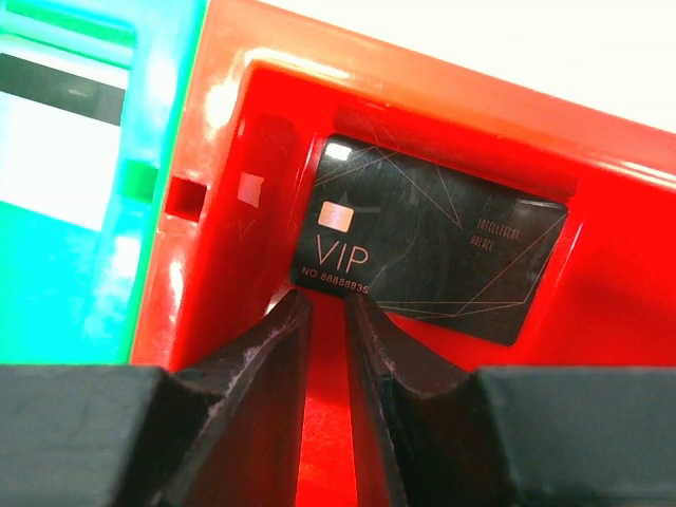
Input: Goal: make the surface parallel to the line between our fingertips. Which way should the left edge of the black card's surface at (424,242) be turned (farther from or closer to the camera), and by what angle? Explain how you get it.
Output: Normal (right, down, forward): x=0.00, y=0.16, z=-0.99
Line between the fingertips: x=1.00, y=0.01, z=0.01
Result: 0 deg
